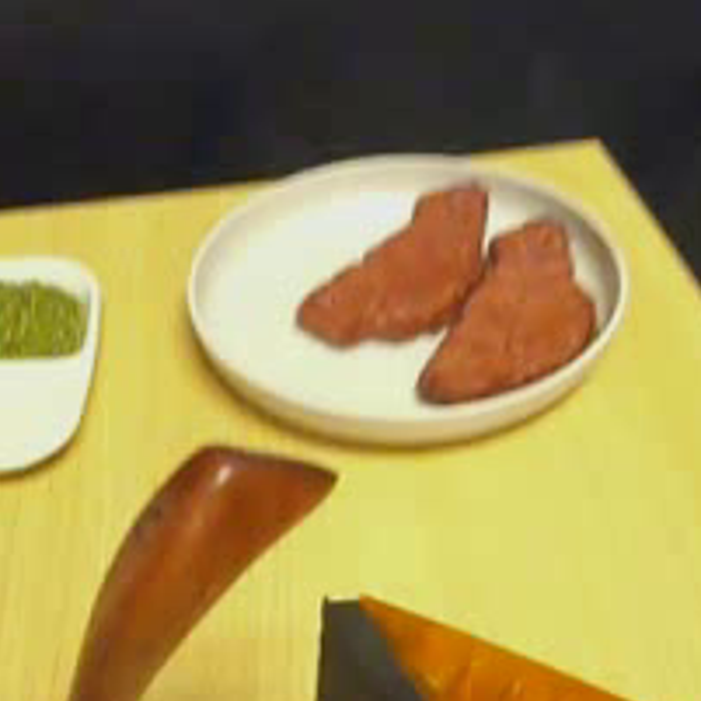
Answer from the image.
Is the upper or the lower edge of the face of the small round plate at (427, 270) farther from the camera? The upper edge
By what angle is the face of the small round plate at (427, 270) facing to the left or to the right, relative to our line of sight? 8 degrees to the left
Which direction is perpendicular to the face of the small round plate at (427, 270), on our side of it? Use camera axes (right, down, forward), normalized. x=-0.12, y=-0.70, z=-0.70
